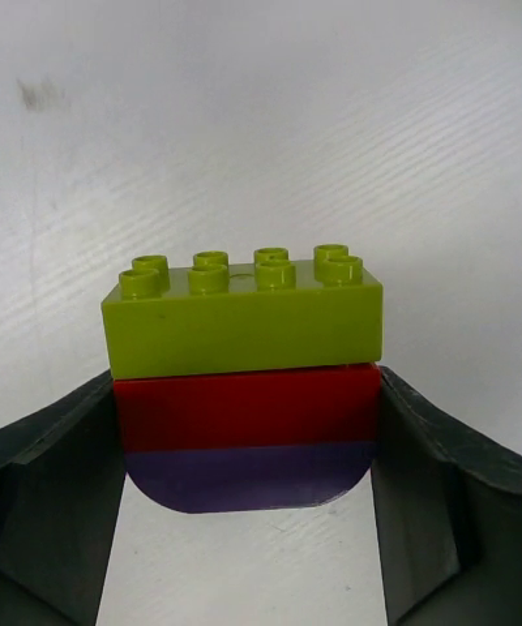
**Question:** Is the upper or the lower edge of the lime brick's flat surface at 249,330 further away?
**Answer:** the lower edge

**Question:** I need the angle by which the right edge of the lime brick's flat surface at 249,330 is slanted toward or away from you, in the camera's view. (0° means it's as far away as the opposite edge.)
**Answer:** away from me by 2°

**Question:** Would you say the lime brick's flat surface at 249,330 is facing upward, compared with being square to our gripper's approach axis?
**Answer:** yep

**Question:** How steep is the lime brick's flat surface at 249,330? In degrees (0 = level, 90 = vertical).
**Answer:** 10°

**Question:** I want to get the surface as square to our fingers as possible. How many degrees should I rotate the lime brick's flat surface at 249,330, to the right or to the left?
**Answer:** turn it to the left by 5°

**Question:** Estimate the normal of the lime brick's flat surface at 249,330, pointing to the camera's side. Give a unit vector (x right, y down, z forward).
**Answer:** x=0.06, y=0.26, z=-0.96

